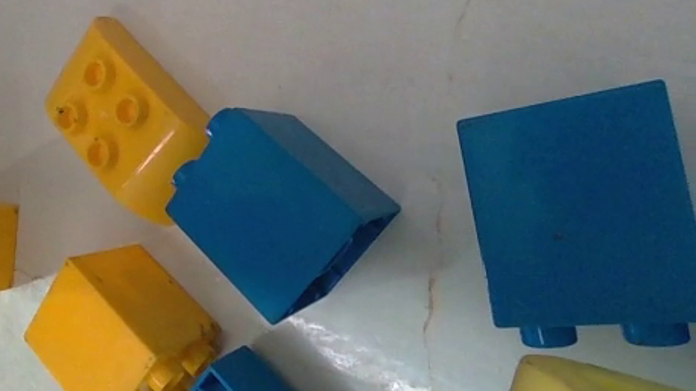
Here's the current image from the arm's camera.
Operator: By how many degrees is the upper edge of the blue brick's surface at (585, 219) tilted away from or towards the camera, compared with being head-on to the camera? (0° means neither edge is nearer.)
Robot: 6 deg towards
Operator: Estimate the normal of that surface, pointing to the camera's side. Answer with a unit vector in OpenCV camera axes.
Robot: (-0.33, 0.07, -0.94)
